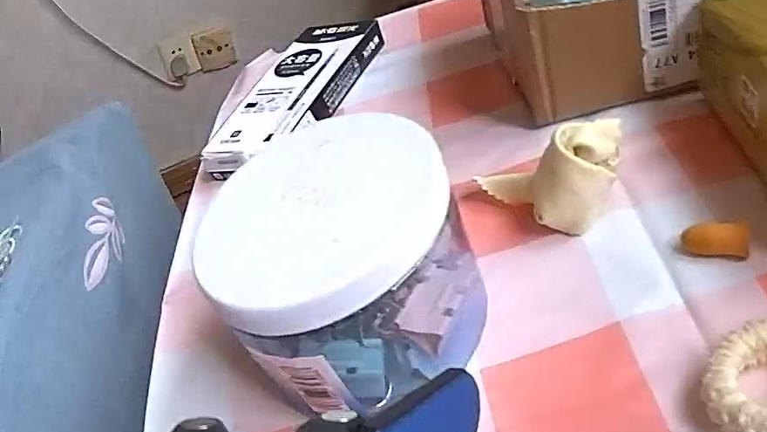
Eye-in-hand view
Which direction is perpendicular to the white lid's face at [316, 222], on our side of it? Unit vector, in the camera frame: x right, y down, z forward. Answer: x=-0.33, y=-0.72, z=-0.62
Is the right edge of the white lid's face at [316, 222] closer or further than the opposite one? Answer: Closer
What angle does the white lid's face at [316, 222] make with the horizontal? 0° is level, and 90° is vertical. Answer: 2 deg
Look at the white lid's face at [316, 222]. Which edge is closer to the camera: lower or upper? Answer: Lower
